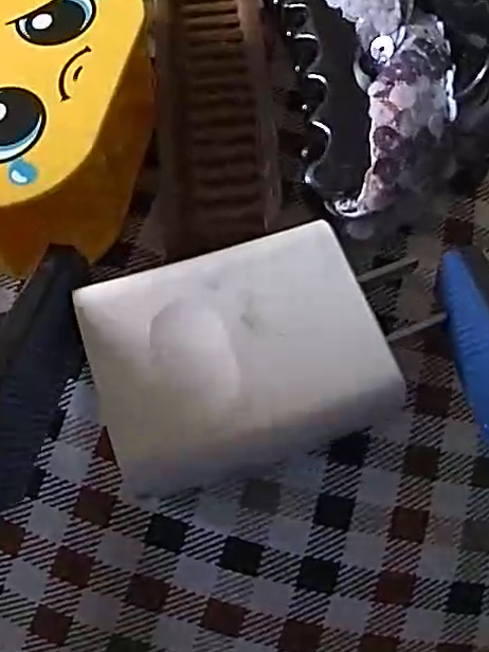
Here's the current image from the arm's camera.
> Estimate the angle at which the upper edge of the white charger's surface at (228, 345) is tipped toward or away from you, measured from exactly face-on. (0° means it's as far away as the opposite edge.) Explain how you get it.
Normal (right, down, forward): x=0.00, y=-0.22, z=-0.98
Result: away by 11 degrees
